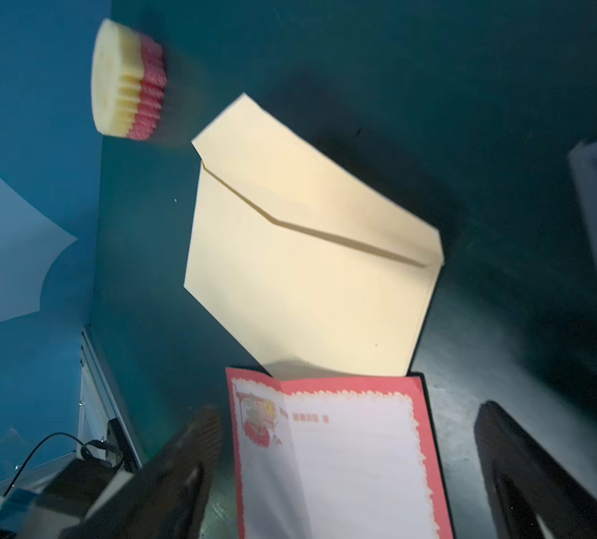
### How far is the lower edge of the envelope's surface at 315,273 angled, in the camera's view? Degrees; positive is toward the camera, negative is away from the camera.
-7

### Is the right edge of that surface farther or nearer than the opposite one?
Nearer

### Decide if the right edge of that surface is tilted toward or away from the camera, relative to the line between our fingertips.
Toward the camera

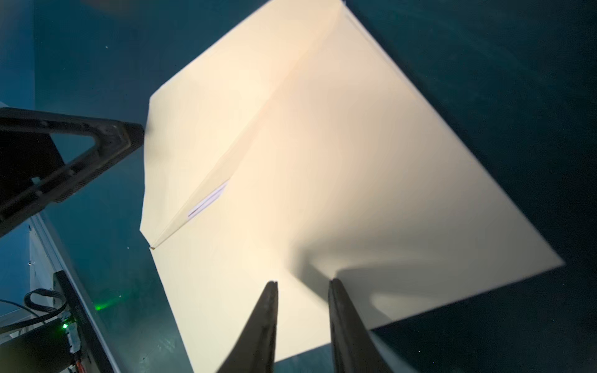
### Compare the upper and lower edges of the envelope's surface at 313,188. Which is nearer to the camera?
The upper edge

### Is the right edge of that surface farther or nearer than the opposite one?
Nearer

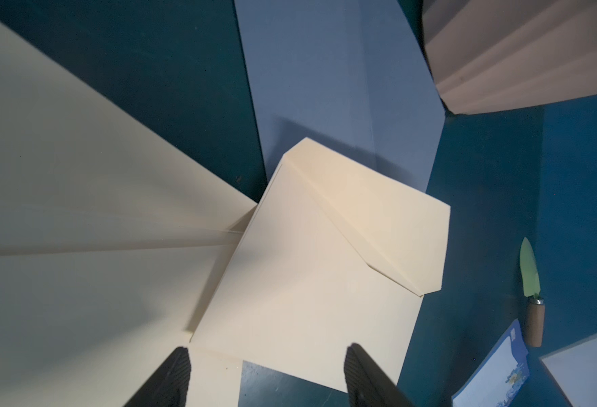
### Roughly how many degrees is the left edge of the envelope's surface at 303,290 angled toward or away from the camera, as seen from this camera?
Toward the camera by 39 deg

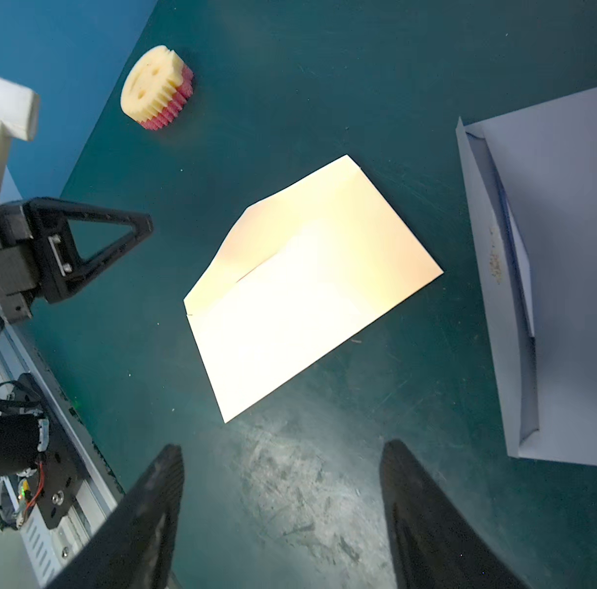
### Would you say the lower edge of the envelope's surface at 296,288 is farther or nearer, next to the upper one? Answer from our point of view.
Nearer

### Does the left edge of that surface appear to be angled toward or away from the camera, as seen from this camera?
Away from the camera

